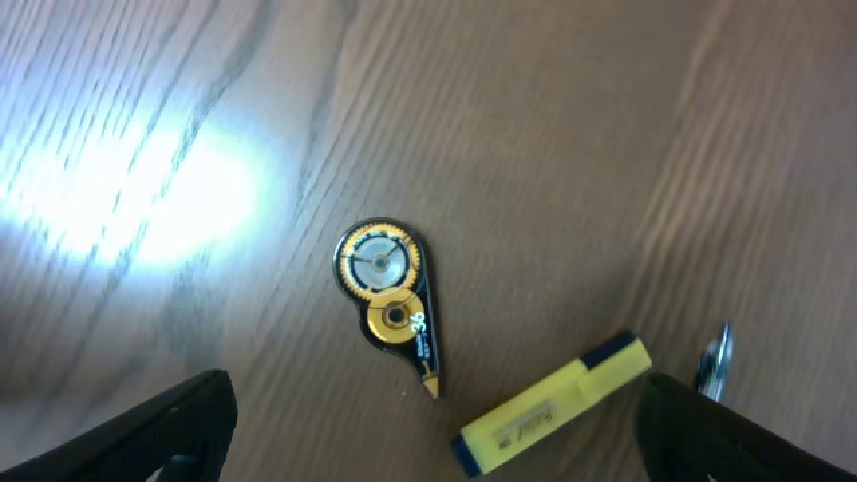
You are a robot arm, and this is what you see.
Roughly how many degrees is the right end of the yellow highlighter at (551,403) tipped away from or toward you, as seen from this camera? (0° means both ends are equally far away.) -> 6° away
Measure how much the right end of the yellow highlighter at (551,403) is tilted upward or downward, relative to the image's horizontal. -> 33° up
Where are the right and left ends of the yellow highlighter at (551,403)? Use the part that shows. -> (642,343) and (461,463)
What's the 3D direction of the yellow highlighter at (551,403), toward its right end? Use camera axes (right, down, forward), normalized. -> [0.85, -0.52, 0.06]
